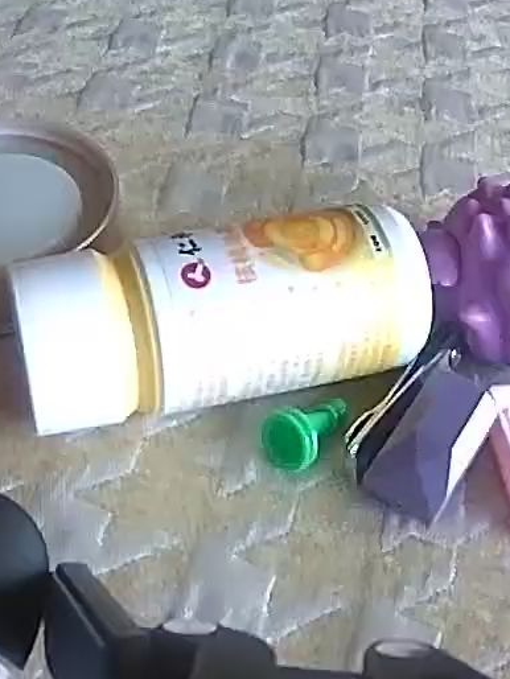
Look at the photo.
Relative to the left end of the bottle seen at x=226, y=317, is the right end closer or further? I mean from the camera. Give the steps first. Ends: right x=430, y=276; left x=21, y=358
Axis, left to right (right, down, forward): x=0.95, y=-0.19, z=0.25
Result: Further
